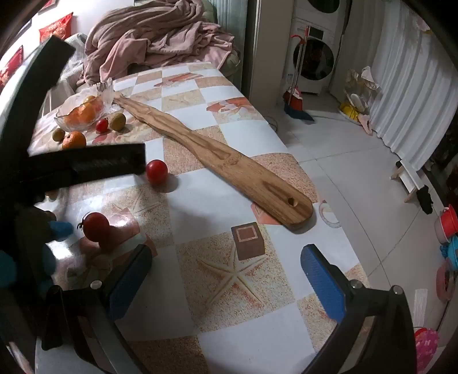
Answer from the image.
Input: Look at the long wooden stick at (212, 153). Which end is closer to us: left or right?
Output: Right.
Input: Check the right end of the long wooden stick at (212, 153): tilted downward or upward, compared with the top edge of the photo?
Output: Down.
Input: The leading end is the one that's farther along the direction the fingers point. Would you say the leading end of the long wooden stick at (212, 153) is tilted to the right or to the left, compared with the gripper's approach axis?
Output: Left.
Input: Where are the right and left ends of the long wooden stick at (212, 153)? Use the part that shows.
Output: (309, 218) and (113, 96)
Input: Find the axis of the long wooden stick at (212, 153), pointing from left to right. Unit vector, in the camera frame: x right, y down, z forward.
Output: x=0.74, y=0.54, z=-0.39
